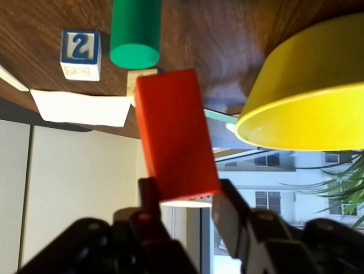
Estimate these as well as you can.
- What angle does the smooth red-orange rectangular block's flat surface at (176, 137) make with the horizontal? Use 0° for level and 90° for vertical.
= 90 degrees
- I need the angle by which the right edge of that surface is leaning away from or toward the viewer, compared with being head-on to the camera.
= away by 10 degrees
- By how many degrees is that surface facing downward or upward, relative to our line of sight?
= up by 15 degrees
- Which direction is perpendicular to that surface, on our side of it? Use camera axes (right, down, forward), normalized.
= x=0.18, y=-0.26, z=-0.95
